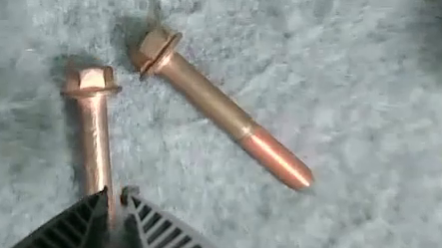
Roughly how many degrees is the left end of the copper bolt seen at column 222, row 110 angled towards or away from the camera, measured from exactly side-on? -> Towards by 11°.
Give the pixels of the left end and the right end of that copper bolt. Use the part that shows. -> column 142, row 39 and column 309, row 186
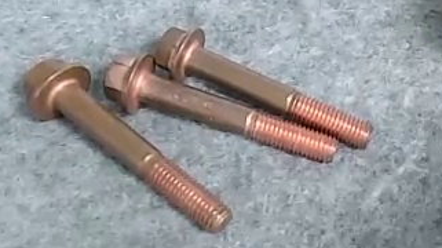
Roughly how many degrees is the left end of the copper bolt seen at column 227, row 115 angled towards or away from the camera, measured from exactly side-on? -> Away by 12°.
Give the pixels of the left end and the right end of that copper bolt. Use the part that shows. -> column 105, row 74 and column 335, row 152
